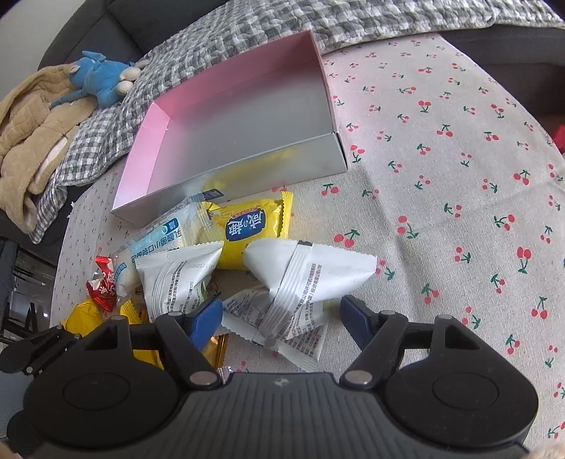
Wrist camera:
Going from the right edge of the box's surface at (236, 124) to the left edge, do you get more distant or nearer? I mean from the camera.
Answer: More distant.
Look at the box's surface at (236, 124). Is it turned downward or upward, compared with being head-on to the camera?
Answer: Upward.
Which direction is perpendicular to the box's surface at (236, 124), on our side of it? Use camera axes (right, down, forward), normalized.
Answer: (-0.38, -0.37, -0.84)
